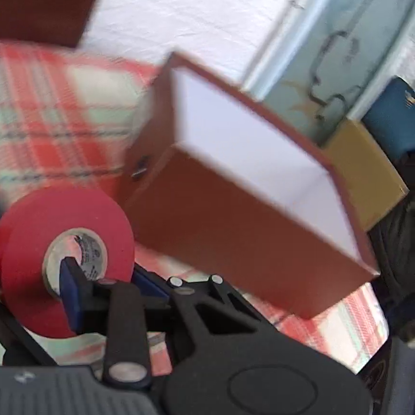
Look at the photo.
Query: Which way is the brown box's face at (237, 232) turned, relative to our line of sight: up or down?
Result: down
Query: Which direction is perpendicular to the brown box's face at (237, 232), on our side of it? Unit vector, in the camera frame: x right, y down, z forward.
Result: x=0.01, y=0.74, z=-0.67
